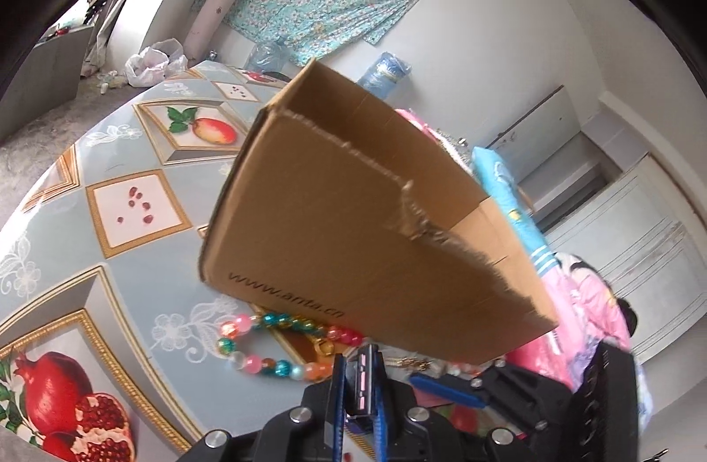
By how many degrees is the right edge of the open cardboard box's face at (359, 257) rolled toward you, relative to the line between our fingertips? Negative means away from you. -1
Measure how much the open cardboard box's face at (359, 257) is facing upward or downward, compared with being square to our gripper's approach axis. Downward by 41 degrees
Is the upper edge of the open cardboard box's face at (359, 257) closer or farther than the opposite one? Closer
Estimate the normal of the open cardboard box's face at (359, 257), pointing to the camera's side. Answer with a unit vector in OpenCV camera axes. [0.02, 0.67, -0.74]
